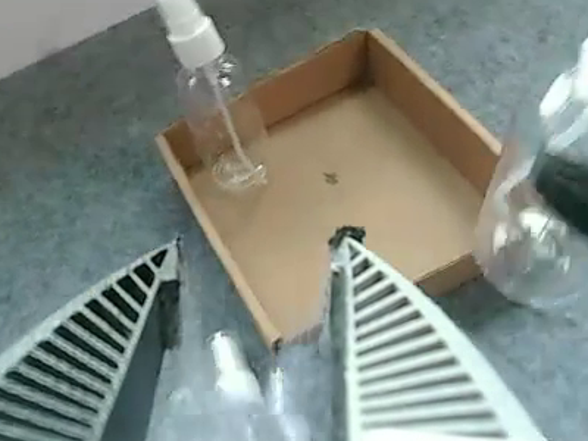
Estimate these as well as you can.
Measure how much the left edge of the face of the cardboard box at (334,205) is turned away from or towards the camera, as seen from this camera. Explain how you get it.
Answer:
Normal (right, down, forward): (-0.12, -0.49, -0.86)
Result: 5° away.
